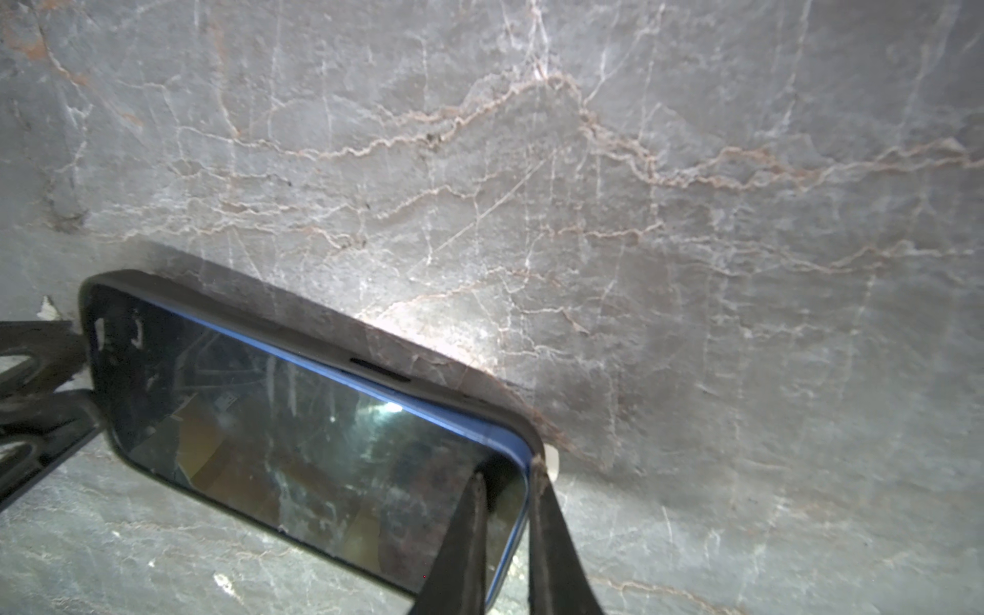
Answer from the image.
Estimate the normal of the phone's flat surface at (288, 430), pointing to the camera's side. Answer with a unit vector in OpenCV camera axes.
[-0.22, 0.32, -0.92]
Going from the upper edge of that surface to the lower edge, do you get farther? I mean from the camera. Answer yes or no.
yes
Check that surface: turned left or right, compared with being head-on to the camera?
left
